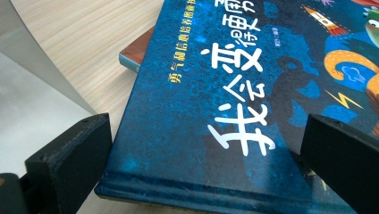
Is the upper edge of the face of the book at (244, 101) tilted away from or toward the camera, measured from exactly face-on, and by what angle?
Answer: 35 degrees away
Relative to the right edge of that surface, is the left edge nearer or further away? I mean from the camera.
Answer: nearer
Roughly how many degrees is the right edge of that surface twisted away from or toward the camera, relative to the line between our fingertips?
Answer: 6 degrees away
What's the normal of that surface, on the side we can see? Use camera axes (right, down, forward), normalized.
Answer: [0.10, -0.52, -0.85]
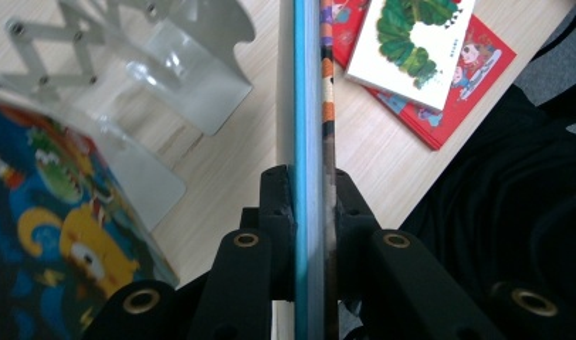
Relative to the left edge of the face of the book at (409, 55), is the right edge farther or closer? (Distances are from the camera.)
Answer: farther
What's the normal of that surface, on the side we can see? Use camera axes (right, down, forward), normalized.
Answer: [0.11, -0.07, -0.99]
